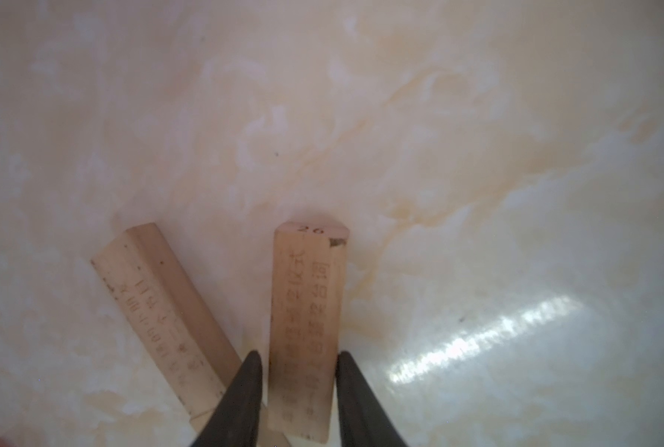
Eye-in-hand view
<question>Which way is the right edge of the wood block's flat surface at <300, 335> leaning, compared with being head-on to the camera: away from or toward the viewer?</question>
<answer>Toward.</answer>
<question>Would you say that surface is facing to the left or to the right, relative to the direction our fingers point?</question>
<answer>Left.</answer>
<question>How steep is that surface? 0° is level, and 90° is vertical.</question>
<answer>4°.</answer>
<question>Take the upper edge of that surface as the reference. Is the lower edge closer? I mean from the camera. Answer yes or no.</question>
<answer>No.</answer>
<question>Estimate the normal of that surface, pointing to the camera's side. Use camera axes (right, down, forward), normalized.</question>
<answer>[-0.13, 0.14, -0.98]</answer>
